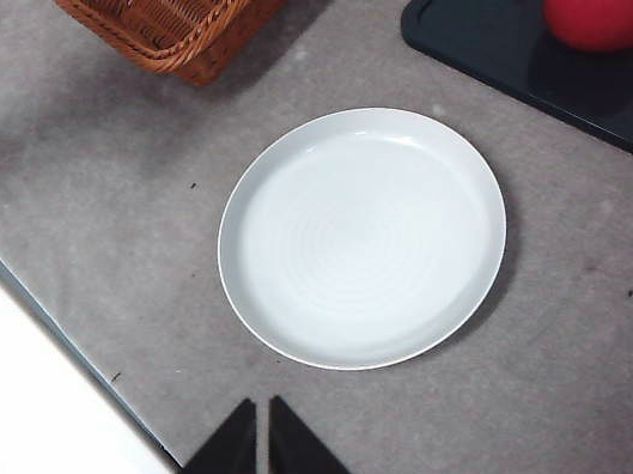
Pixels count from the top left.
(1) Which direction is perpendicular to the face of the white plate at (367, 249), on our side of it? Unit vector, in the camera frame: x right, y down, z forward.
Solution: x=-0.21, y=-0.40, z=-0.89
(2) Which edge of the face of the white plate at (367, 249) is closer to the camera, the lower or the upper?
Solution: Lower.
